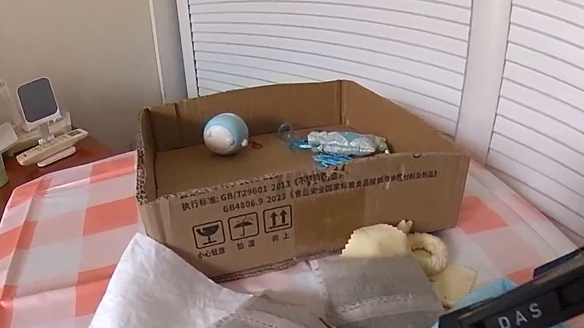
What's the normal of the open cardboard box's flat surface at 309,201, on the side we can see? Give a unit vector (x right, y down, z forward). x=0.33, y=0.40, z=-0.86
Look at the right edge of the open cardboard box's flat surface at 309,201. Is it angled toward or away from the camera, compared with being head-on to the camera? Away.
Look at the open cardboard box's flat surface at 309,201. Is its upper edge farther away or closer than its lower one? Closer.
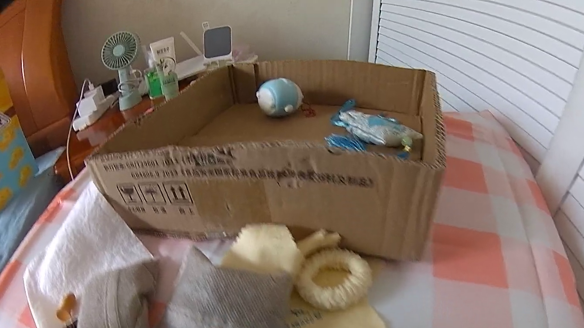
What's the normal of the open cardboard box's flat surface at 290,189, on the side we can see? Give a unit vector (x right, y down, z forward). x=-0.29, y=0.51, z=-0.81
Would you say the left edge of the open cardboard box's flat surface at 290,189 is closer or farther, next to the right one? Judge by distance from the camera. Farther.
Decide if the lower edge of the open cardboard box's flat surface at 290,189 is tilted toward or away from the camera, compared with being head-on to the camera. Away.
